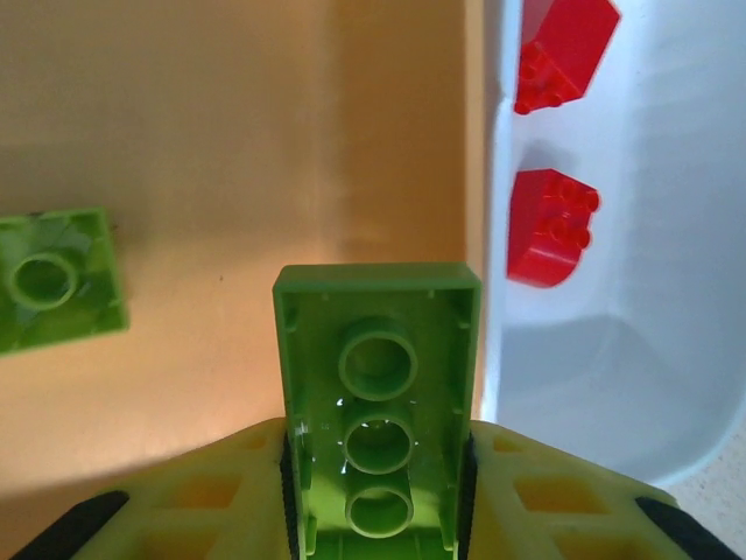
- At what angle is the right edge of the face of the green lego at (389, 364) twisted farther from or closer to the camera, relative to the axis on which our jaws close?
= farther from the camera by 2°
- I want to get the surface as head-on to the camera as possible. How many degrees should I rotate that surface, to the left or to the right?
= turn it to the left by 3°
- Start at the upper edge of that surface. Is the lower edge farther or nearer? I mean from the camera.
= farther
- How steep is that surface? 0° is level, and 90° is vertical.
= 30°
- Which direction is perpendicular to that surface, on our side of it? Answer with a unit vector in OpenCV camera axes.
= [0.01, 0.34, -0.94]
